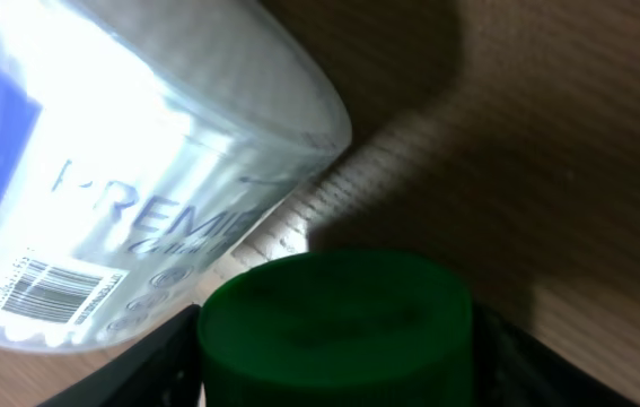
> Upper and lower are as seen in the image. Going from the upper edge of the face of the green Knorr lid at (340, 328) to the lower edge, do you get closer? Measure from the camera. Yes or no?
Yes
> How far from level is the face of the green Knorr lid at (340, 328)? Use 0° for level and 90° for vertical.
82°
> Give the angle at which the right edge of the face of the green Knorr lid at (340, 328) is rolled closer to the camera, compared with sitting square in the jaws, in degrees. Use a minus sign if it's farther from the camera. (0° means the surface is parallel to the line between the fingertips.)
2
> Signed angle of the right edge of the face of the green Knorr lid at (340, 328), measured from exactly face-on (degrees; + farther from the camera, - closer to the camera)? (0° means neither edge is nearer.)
-2
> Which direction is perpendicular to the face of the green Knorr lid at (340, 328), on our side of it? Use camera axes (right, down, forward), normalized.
x=-0.04, y=-0.93, z=-0.37
